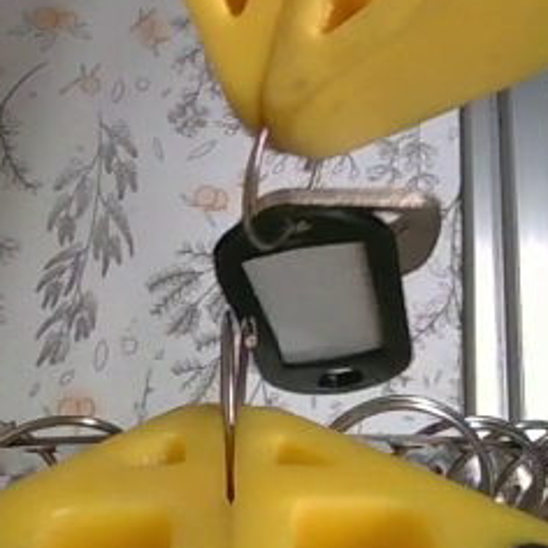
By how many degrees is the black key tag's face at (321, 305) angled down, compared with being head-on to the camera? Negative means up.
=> 49
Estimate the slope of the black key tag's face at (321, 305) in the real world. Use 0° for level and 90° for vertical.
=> 67°
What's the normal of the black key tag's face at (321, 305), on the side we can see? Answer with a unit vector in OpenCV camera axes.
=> x=0.03, y=0.73, z=-0.68
